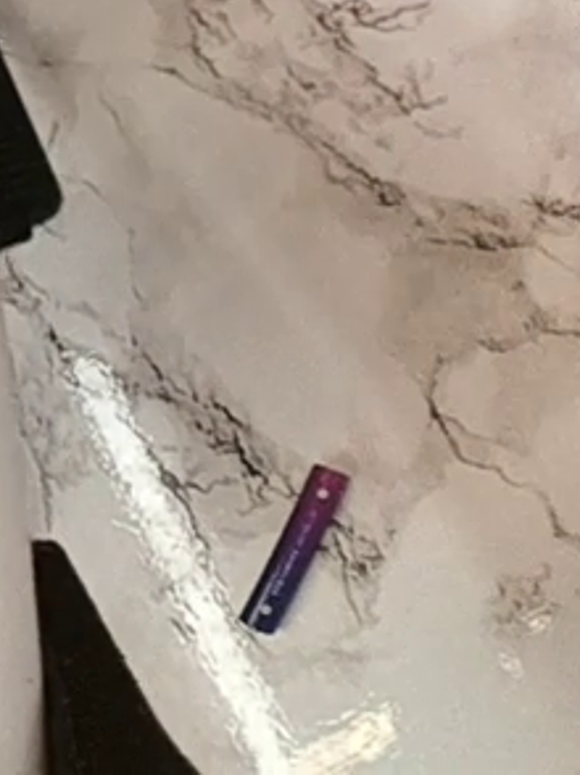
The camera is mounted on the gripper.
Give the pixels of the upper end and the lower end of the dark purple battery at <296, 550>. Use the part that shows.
<334, 470> and <254, 630>
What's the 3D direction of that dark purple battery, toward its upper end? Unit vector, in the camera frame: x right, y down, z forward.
[0.39, -0.92, 0.06]
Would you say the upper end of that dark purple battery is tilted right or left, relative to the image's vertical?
Right.
